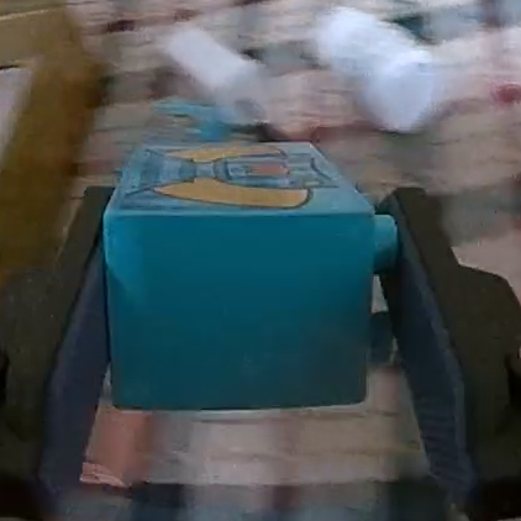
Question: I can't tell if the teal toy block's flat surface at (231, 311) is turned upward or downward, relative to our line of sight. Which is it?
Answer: Down

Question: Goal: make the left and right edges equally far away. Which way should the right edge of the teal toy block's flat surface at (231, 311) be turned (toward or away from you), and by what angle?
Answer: 0 degrees

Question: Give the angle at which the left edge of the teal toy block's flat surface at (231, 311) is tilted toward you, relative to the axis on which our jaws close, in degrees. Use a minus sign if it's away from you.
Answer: 1

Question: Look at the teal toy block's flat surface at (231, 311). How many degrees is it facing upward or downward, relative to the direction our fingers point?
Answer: Up by 13 degrees

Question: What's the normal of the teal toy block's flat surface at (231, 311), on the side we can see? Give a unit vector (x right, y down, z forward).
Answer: x=0.03, y=0.36, z=-0.93

